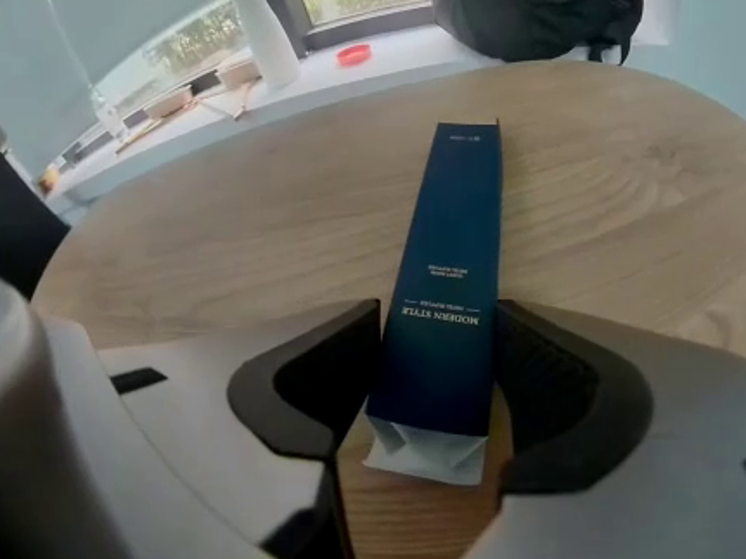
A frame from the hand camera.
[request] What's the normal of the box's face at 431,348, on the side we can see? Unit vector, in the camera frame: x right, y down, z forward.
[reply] (-0.29, -0.24, -0.93)
